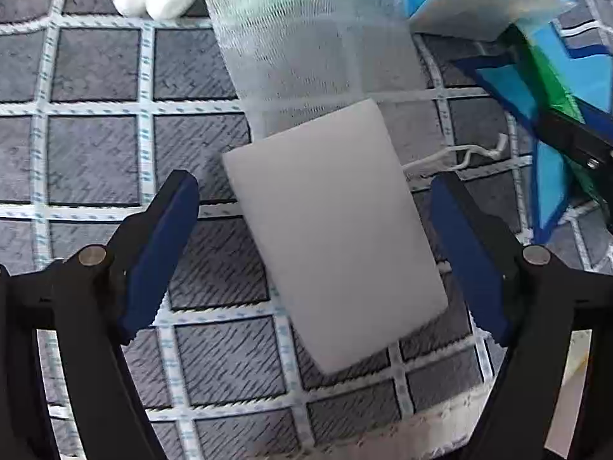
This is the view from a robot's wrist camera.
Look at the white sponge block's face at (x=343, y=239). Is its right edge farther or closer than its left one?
Farther
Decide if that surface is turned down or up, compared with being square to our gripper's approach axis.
Up
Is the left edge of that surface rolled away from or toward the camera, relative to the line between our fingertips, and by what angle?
Toward the camera by 12 degrees
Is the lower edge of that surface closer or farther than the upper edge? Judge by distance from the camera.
Farther
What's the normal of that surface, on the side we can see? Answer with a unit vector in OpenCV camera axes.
(0.21, 0.19, -0.96)
